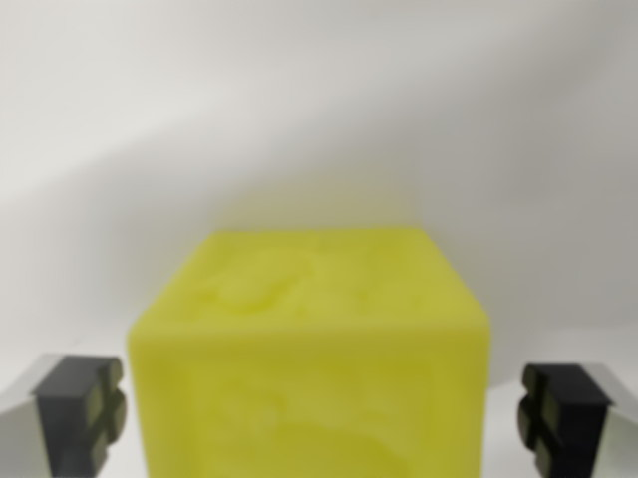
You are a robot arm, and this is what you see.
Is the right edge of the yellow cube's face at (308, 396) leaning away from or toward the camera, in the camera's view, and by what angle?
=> Away by 1°.
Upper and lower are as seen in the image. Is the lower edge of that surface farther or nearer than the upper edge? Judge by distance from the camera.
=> Farther.
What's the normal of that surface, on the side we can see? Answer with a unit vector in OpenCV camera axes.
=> [0.04, 0.26, -0.96]
